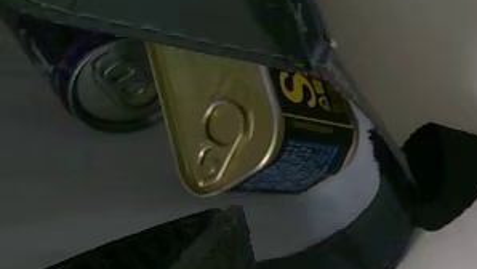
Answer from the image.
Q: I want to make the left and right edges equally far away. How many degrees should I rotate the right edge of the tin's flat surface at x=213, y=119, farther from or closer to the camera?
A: Turn it 49° farther from the camera
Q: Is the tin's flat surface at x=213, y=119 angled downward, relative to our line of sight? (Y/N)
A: N
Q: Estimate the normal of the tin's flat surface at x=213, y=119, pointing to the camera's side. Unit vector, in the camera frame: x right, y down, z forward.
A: (-0.73, -0.11, -0.68)
